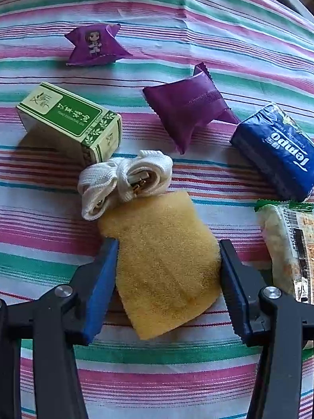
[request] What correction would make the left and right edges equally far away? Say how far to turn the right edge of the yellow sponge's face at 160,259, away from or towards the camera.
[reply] turn it away from the camera by 7°
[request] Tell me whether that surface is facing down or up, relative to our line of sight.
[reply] up
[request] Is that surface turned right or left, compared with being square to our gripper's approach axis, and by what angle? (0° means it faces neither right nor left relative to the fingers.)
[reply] left by 7°
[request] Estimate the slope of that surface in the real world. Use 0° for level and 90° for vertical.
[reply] 14°
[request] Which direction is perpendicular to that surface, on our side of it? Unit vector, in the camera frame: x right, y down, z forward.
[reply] [-0.12, -0.35, -0.93]
